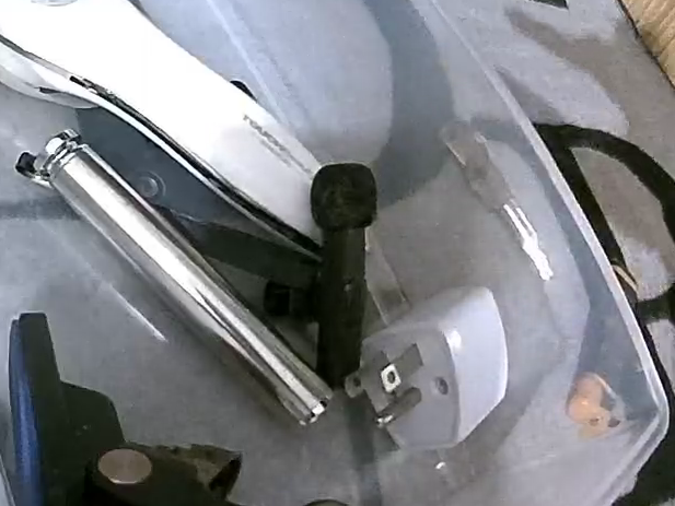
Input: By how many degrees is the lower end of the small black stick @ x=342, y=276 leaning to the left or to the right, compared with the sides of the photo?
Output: 1° to the left.
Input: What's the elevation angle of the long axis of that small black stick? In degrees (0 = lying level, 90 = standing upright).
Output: 29°.
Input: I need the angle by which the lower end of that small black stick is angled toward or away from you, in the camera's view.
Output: 5° away from me.
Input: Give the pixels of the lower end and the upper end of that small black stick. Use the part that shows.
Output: x=336, y=388 and x=342, y=163
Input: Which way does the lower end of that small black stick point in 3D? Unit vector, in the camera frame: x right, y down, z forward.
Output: (0.00, 1.00, 0.05)
